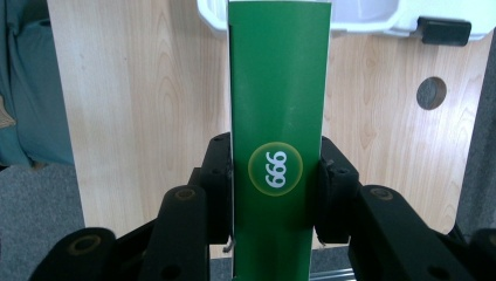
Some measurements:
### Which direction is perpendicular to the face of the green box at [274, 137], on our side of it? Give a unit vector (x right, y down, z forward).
(0.00, 0.23, -0.97)

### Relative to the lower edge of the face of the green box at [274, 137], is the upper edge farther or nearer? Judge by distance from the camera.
nearer

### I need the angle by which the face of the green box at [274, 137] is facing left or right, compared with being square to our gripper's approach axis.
0°

